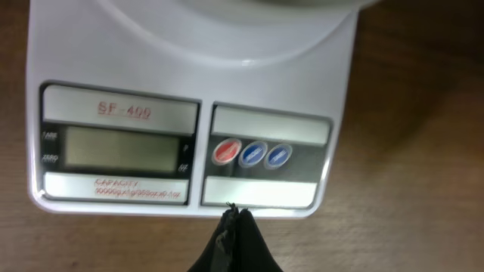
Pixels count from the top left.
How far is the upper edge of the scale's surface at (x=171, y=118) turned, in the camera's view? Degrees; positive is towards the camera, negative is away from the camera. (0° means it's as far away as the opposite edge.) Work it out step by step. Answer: Normal (right, down, forward): (0.22, 0.21, -0.95)
Result: 8
